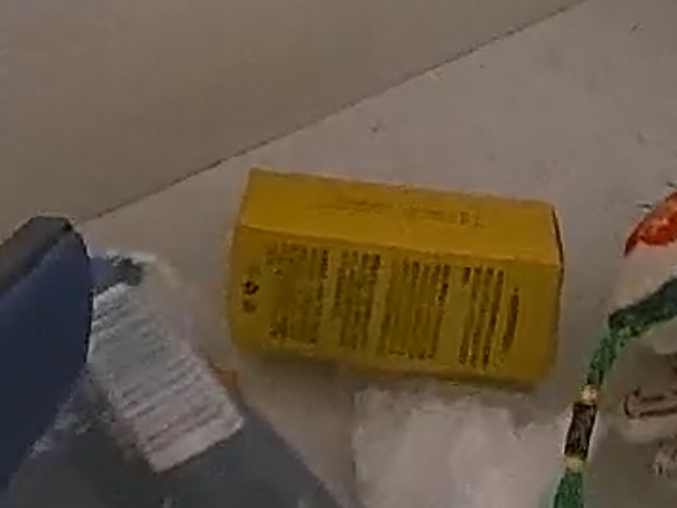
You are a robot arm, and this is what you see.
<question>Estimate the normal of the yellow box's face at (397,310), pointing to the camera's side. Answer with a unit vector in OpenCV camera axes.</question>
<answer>x=-0.05, y=0.40, z=-0.91</answer>
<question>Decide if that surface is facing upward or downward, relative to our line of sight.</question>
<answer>down</answer>
